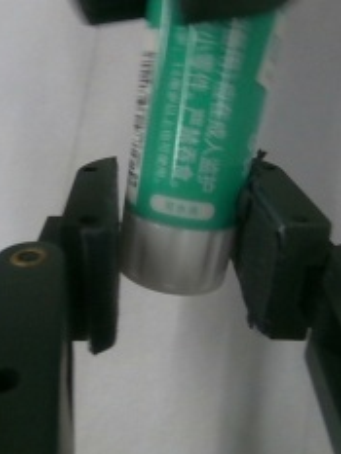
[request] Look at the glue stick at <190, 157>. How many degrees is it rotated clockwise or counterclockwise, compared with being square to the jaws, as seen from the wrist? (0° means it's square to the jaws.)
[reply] clockwise by 7°
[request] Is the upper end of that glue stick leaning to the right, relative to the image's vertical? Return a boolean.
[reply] true
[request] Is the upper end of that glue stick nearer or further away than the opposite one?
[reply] nearer
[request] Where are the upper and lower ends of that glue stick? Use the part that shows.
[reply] <215, 4> and <169, 292>
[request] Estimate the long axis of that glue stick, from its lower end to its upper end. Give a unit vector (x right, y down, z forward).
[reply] x=0.14, y=-0.94, z=-0.30
